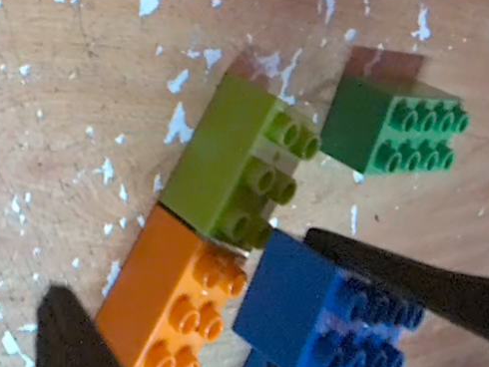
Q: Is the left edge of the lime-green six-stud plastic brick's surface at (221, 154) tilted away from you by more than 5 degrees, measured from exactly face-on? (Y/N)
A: Y
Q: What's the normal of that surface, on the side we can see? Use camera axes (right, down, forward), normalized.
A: (-0.36, -0.18, -0.92)
